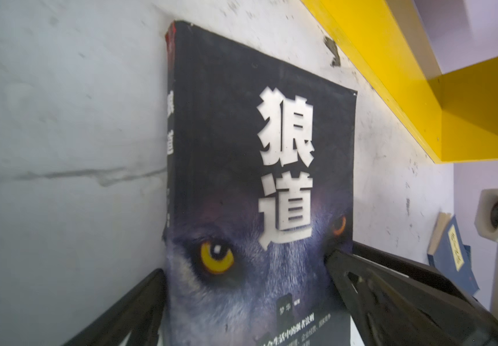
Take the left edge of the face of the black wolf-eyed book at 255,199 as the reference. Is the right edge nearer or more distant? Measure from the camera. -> More distant.
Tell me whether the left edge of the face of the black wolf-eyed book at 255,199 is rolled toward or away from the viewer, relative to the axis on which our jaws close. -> Toward the viewer.
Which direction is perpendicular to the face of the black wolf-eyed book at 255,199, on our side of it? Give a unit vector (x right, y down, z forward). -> [0.50, -0.03, -0.86]
